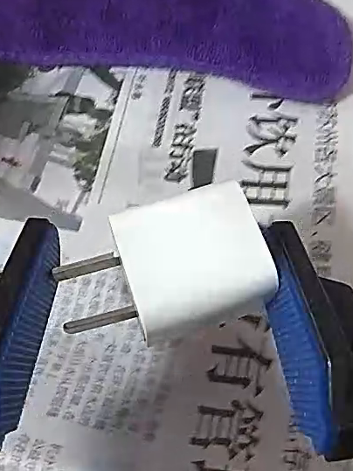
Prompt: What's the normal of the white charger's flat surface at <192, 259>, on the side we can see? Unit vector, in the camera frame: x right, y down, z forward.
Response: x=-0.01, y=-0.33, z=-0.94

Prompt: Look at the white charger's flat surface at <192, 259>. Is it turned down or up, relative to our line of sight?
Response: Up.

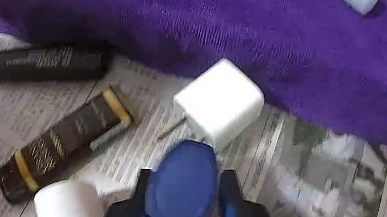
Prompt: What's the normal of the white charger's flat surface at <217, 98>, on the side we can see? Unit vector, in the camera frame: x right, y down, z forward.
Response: x=-0.09, y=-0.40, z=-0.91

